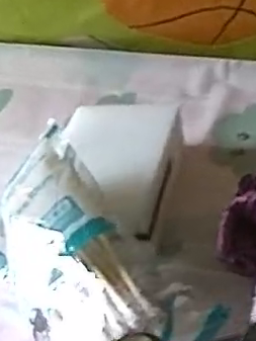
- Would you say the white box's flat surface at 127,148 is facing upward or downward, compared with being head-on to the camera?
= Upward.
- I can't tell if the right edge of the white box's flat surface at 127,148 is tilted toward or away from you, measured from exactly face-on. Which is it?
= Toward me.
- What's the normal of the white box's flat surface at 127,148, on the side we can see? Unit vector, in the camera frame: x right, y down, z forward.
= [-0.23, -0.78, -0.58]
